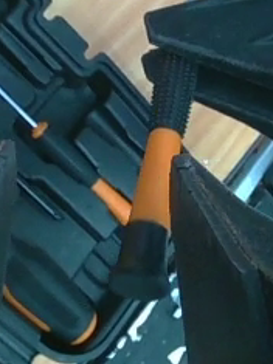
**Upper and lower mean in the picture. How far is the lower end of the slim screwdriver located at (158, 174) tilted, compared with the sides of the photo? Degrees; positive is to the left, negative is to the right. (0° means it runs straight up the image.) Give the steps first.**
Ends: lower (134, 298); upper (180, 54)
Result: 11

